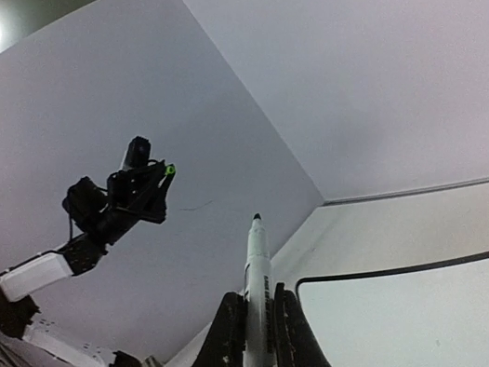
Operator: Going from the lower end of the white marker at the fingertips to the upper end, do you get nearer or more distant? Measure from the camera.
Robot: More distant.
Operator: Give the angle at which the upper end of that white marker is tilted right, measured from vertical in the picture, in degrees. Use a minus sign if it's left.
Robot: -1
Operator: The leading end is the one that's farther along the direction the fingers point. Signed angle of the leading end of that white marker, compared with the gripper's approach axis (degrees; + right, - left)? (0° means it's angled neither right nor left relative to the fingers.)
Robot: 0
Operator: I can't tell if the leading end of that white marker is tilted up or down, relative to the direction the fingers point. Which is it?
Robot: Down.
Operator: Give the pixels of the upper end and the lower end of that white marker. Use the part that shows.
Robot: (258,214) and (260,366)
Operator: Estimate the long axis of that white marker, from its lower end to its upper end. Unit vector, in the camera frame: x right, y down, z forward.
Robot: (0.03, -0.39, 0.92)
